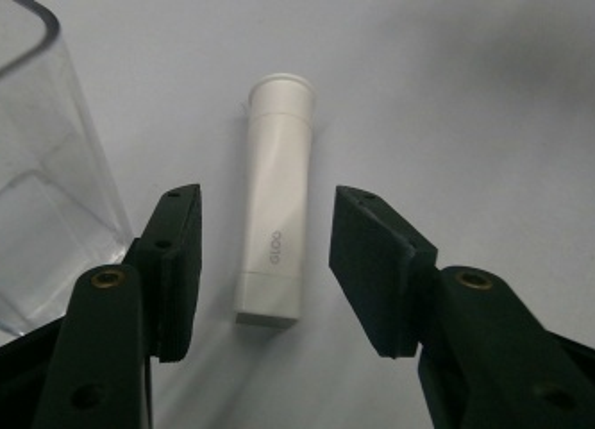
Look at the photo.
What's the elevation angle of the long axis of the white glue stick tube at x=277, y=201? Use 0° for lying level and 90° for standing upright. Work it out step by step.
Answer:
Ends: upper x=285, y=74; lower x=268, y=326
Axis, lower to upper (right, down, forward): [0.04, -0.90, 0.44]
Up: [0.20, -0.47, -0.86]
Result: 3°
